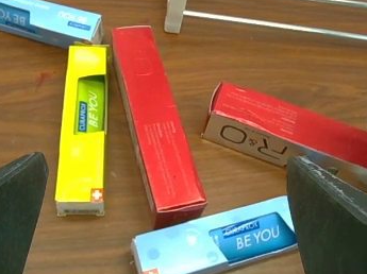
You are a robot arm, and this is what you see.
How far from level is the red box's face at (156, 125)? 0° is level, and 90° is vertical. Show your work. Normal (right, down, forward): x=0.11, y=-0.48, z=-0.87
Up: x=0.16, y=-0.50, z=-0.85
Result: 3 degrees
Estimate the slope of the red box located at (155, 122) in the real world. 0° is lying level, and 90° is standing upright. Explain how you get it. Ends: upper (126, 25); lower (184, 221)
Axis, lower to upper (right, down, forward): x=-0.28, y=-0.85, z=0.44
Up: x=0.16, y=-0.50, z=-0.85
Result: 0 degrees
